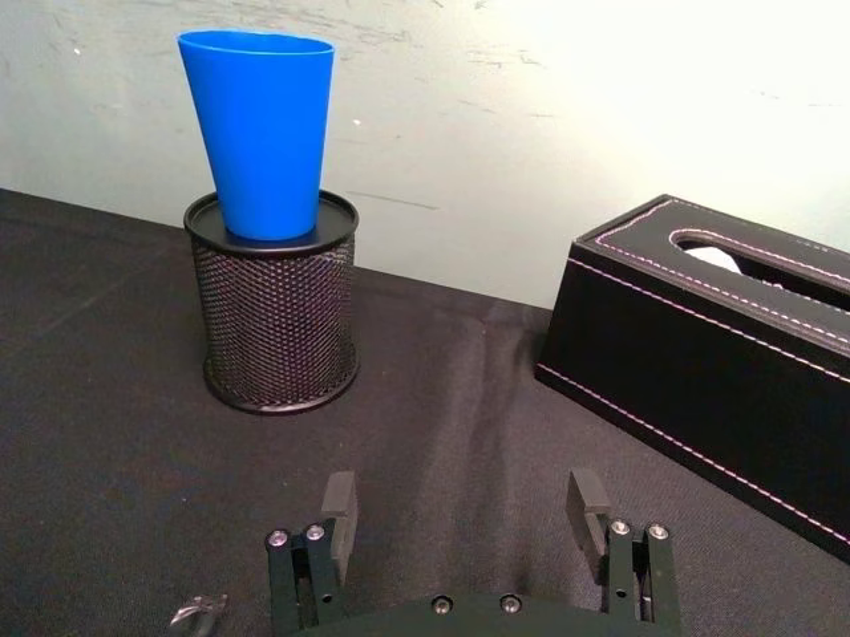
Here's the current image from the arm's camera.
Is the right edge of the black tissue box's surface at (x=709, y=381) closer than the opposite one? Yes.
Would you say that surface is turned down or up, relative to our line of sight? Down.
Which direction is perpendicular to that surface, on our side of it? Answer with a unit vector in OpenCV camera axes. x=-0.68, y=0.38, z=-0.62
